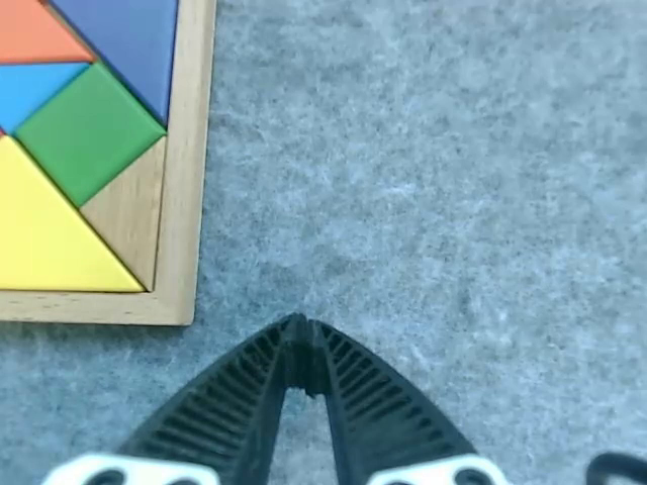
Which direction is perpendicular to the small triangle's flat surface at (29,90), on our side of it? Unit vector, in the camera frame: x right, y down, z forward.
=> (-0.08, -0.18, -0.98)
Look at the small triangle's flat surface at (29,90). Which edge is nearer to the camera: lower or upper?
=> The lower edge
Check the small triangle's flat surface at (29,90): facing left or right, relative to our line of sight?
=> Left
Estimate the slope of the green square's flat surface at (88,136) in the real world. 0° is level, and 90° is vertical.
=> 1 degree
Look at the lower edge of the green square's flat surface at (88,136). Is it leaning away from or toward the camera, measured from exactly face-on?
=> Toward the camera
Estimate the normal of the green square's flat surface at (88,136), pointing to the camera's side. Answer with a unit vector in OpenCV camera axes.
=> (-0.05, -0.15, -0.99)
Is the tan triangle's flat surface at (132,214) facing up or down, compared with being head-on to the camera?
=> Up
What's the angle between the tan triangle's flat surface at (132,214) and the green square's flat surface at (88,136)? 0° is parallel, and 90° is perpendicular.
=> 1 degree
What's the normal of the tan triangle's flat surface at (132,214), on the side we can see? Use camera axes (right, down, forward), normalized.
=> (-0.04, -0.14, -0.99)
